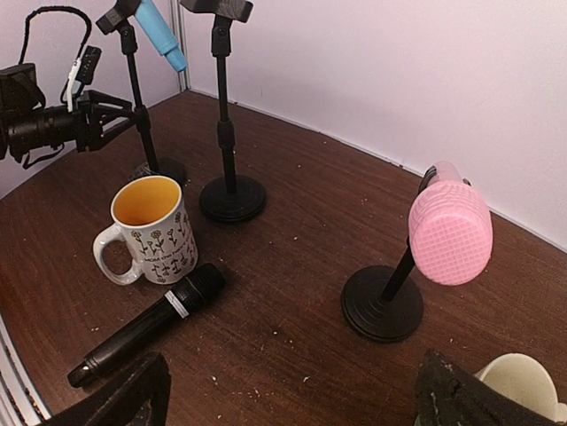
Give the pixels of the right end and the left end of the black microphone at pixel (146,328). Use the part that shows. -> (220,272) and (70,384)
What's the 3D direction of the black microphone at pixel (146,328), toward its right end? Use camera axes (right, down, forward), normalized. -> x=0.72, y=-0.53, z=0.45
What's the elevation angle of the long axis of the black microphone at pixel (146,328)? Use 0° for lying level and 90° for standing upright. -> 5°
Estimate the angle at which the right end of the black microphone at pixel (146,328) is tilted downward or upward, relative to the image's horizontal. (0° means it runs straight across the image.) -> Up by 37°
